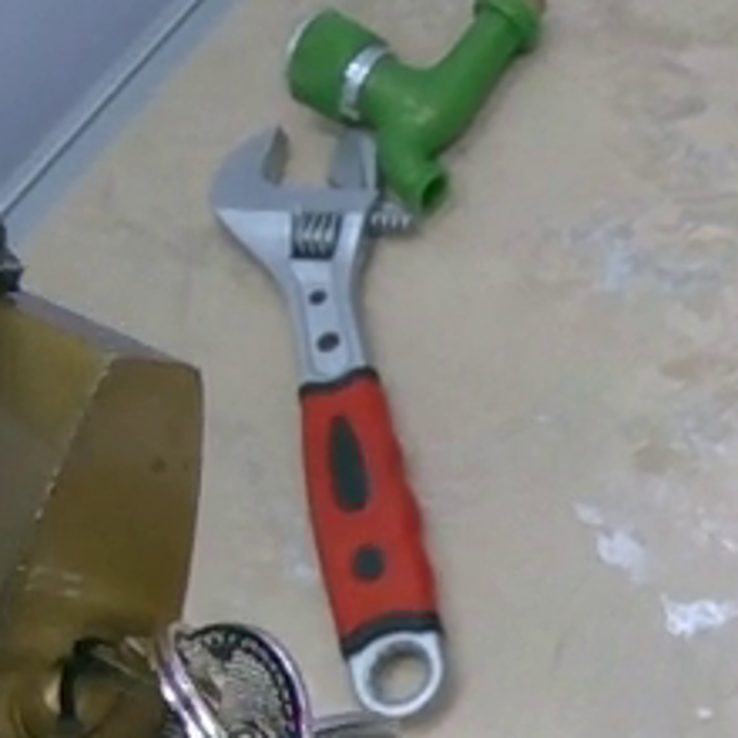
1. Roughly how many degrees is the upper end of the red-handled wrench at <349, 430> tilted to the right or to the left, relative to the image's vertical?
11° to the left.
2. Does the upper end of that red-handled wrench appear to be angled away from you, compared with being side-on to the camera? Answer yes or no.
Yes.
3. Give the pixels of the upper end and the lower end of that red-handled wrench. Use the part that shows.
<289, 127> and <407, 716>
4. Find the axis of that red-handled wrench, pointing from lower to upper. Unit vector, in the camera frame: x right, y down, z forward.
[-0.14, -0.78, 0.60]
